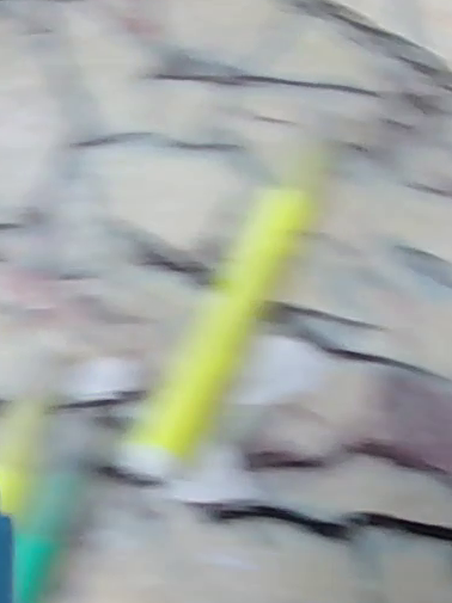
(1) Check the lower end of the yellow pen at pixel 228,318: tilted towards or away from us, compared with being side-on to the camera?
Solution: Towards
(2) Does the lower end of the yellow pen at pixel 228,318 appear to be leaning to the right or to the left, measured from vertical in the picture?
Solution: Left
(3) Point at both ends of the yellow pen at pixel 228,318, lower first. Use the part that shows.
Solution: 142,478 and 306,153
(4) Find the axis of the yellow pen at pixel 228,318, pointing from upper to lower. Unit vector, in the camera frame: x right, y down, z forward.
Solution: x=-0.42, y=0.81, z=-0.42
